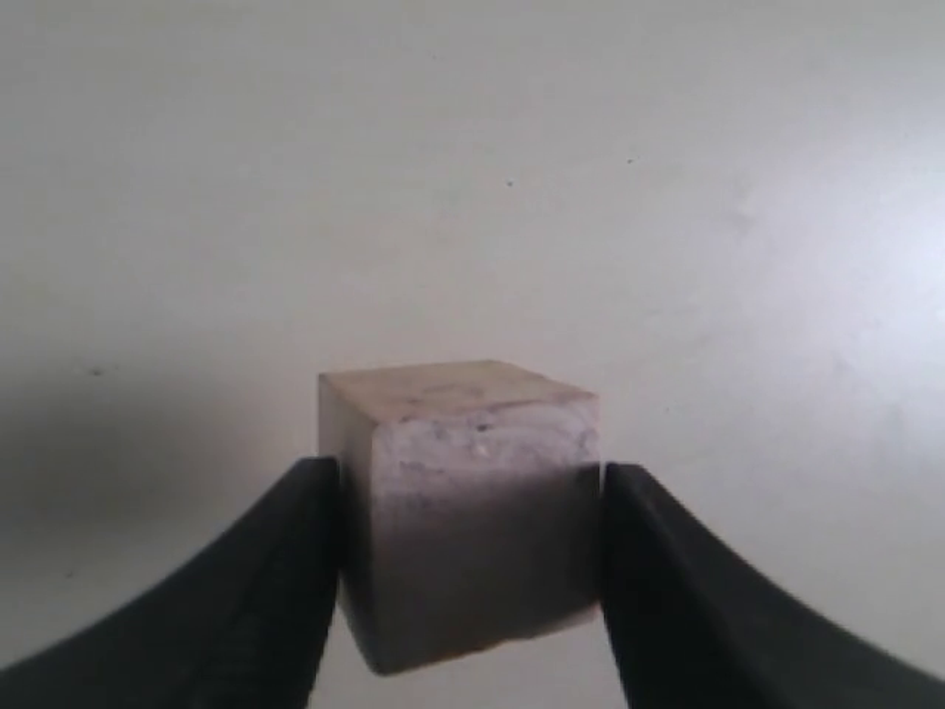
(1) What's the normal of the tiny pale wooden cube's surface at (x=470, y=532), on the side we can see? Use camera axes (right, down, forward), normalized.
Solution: x=0.35, y=0.11, z=-0.93
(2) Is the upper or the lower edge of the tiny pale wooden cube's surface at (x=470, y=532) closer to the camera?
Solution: The upper edge
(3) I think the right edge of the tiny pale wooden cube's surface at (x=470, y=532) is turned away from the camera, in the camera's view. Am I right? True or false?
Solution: True
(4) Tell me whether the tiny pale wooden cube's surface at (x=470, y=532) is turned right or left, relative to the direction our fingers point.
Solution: Right
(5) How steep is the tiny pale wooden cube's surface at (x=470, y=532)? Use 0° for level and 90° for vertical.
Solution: 5 degrees
